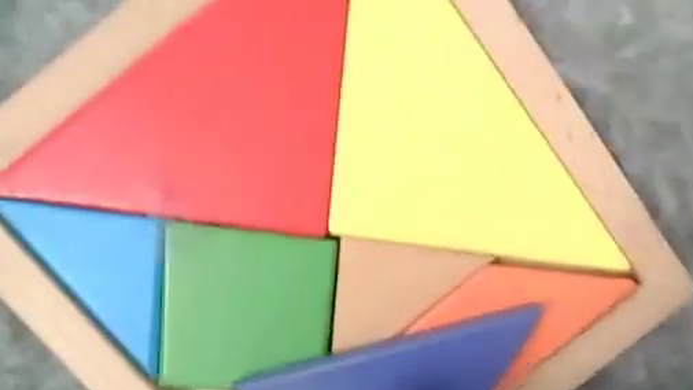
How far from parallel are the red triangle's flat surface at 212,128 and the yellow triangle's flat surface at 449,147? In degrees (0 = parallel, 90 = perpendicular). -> 1 degree.
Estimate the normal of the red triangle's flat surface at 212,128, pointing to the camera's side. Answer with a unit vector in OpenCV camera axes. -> (-0.05, -0.03, -1.00)
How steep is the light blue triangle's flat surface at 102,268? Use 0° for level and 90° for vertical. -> 2 degrees.
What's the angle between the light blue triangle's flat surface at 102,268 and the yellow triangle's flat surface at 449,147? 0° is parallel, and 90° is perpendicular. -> 2 degrees.
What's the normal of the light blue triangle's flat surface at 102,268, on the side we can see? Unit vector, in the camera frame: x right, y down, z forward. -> (-0.06, -0.01, -1.00)
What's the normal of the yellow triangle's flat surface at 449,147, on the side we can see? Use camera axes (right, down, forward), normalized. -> (-0.06, -0.04, -1.00)
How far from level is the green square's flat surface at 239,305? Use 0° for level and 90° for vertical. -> 1 degree.
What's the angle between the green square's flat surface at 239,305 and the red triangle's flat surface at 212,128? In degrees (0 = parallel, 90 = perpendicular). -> 1 degree.
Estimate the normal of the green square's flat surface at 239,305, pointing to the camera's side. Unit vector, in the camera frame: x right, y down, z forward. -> (-0.05, -0.02, -1.00)
